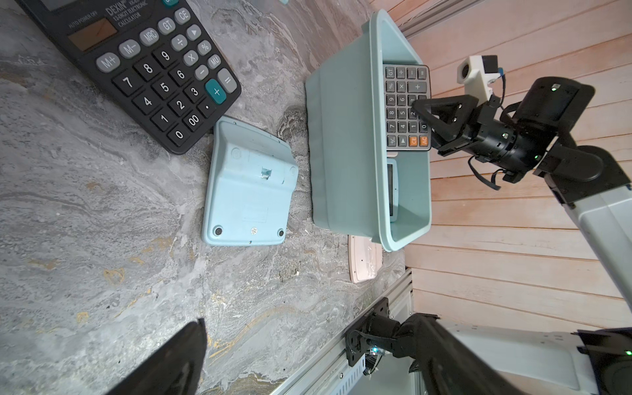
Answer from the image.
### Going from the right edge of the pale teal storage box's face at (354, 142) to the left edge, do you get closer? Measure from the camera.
no

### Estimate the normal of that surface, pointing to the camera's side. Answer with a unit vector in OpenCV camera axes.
[-0.76, 0.06, -0.65]

